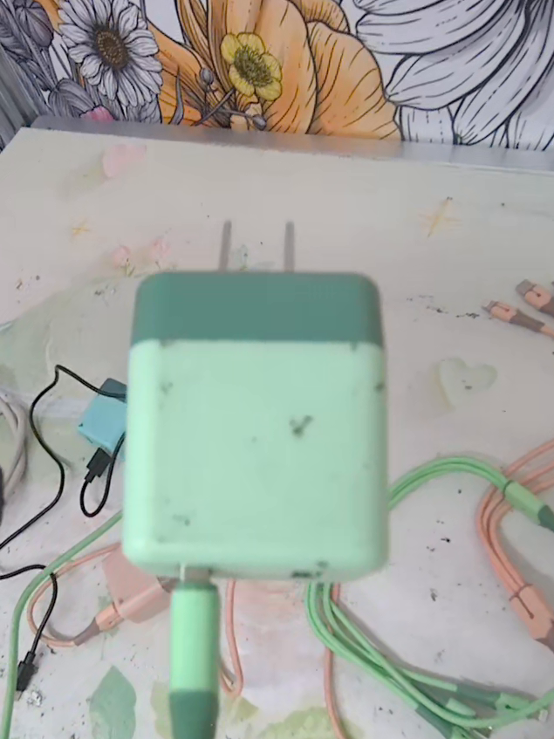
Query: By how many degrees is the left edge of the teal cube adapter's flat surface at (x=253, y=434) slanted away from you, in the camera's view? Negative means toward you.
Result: -5
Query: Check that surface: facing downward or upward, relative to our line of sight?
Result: Up.
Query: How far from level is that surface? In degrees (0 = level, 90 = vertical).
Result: 25°.
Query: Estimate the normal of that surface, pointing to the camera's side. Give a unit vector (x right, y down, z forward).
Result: x=0.12, y=-0.35, z=-0.93
